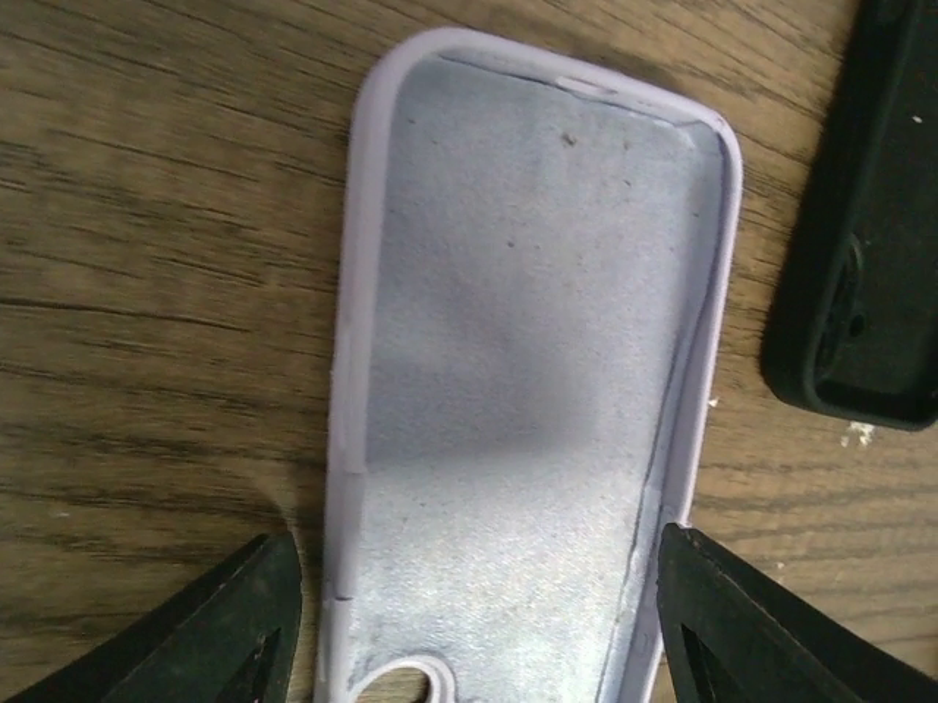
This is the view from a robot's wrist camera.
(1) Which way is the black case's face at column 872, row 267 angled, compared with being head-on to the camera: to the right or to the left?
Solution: Right.
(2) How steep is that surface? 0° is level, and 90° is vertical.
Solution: 1°.
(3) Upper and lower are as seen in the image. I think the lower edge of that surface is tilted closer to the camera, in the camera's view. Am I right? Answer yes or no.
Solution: No.
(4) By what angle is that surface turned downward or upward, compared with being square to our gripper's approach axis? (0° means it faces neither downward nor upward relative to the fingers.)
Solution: Up by 10°.
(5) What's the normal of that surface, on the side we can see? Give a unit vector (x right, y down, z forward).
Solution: (0.42, 0.21, -0.88)
